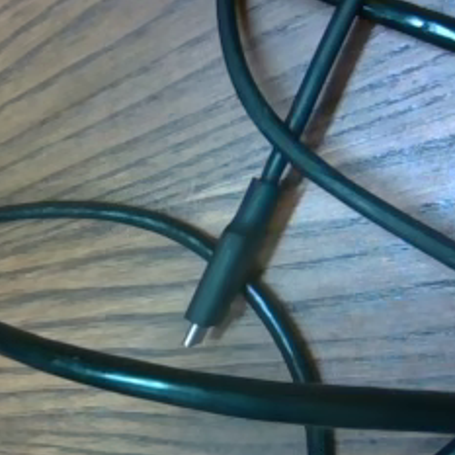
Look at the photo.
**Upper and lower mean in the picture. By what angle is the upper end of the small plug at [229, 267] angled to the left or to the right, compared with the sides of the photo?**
27° to the right

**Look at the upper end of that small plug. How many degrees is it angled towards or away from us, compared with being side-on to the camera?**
5° towards us

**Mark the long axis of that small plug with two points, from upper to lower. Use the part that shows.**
[272, 182] and [189, 347]

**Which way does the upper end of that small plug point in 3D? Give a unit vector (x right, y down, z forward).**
[0.39, -0.92, -0.03]

